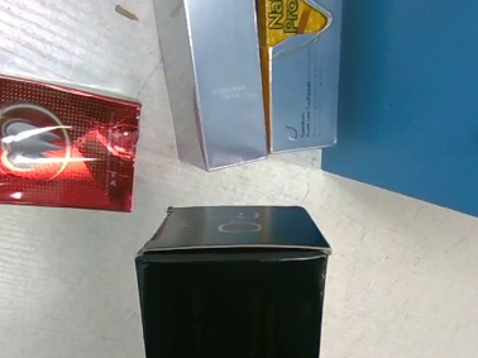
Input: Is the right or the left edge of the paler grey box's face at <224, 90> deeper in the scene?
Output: right
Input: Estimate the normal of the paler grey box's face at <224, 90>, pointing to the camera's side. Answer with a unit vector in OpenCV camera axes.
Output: x=0.44, y=0.18, z=-0.88
